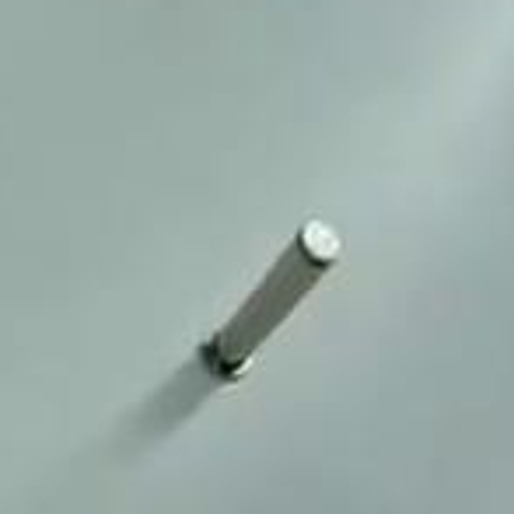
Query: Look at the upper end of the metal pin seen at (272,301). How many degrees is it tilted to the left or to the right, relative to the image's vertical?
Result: Right by 40°
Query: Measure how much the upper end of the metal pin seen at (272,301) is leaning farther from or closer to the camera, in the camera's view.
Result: Closer by 48°
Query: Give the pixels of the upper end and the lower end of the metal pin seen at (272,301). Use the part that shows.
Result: (329,229) and (212,370)
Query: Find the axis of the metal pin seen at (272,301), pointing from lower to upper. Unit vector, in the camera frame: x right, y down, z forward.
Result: x=0.43, y=-0.57, z=-0.71
